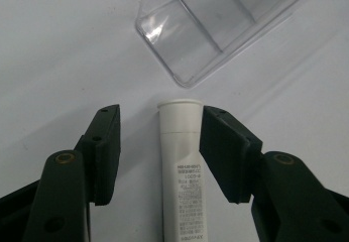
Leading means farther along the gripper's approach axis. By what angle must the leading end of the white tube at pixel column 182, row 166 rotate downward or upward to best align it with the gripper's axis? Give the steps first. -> Ends: upper column 178, row 99; lower column 187, row 241
Axis, lower to upper (right, down, forward): [-0.06, -0.99, 0.14]
Fingers: [-0.12, -0.30, 0.95]
Result: turn it 64 deg down
